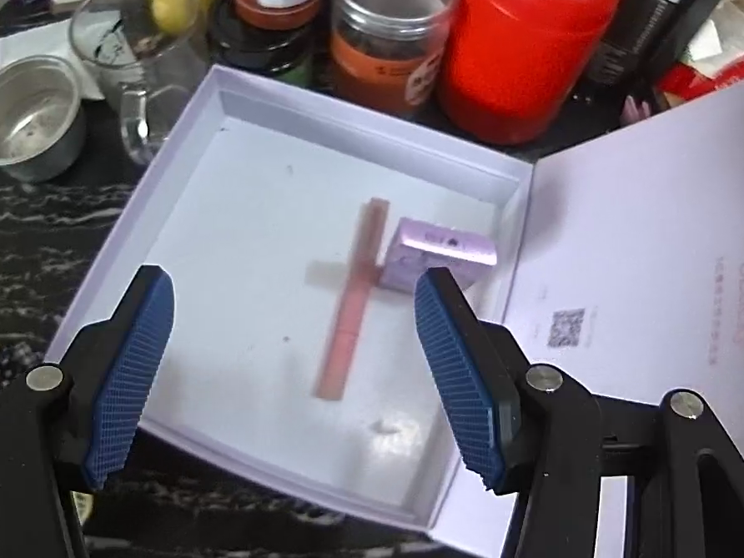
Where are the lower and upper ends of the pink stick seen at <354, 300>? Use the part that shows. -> <328, 400> and <378, 198>
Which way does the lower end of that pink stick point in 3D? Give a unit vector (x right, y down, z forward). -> x=-0.20, y=0.92, z=-0.33
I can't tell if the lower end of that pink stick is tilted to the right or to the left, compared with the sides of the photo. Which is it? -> to the left
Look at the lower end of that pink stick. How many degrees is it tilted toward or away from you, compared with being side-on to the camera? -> 17 degrees toward me
